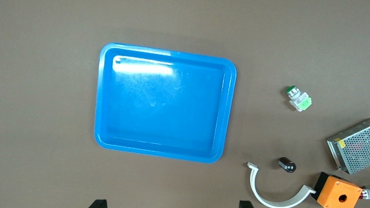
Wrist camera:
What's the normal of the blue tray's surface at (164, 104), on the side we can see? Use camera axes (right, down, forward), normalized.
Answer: x=-0.02, y=0.08, z=-1.00
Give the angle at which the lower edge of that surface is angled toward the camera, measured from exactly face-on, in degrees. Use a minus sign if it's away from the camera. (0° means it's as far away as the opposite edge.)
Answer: -5
